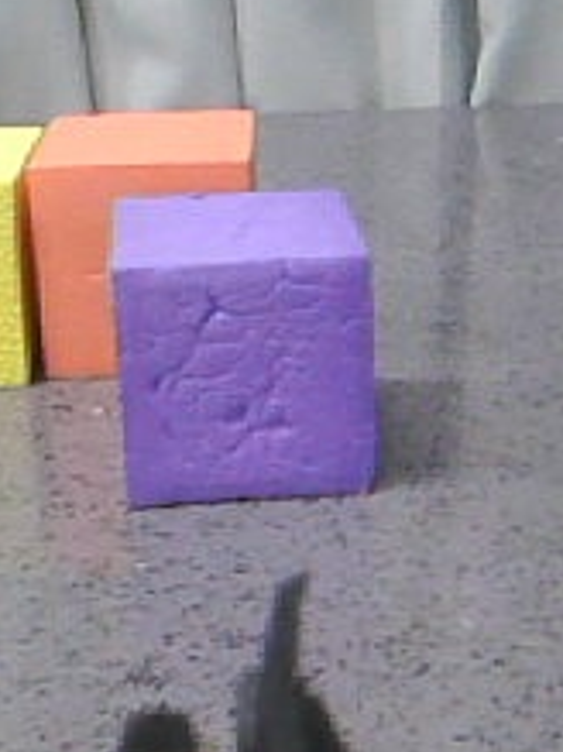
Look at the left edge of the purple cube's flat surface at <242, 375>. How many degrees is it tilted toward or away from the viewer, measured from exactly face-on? 4° toward
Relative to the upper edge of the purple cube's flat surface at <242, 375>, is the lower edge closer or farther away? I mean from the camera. Farther away
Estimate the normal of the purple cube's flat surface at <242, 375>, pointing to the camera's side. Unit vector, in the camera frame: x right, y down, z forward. (0.09, 0.37, -0.92)
